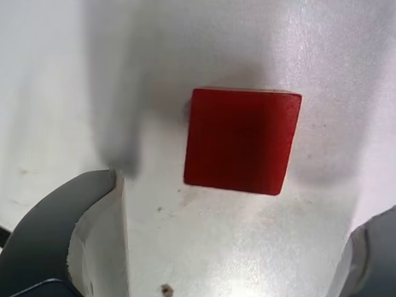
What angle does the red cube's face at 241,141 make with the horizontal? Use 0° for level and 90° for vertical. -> 4°
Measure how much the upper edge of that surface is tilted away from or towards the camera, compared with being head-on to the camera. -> towards by 5°
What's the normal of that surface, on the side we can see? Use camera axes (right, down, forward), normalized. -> (-0.08, 0.11, -0.99)
